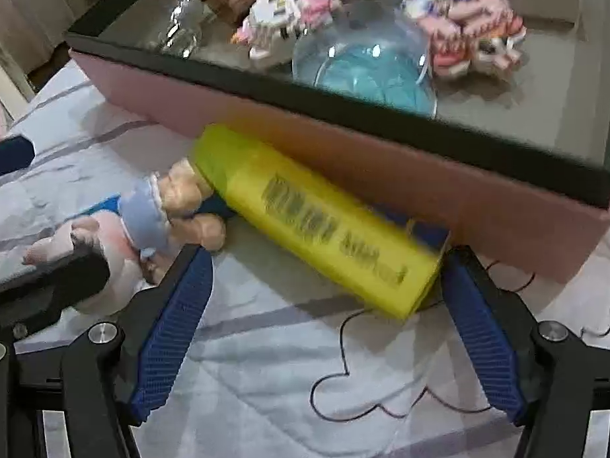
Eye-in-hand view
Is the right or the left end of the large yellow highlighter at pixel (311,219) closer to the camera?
The right end.
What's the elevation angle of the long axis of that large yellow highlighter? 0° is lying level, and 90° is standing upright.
3°.
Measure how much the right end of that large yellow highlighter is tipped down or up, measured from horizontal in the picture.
36° down.
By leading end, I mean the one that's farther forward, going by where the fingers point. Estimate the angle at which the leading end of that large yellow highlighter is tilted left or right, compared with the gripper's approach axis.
51° left.
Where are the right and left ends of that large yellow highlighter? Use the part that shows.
(424,297) and (200,135)
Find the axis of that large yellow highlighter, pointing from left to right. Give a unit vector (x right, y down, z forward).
(0.72, 0.54, -0.45)
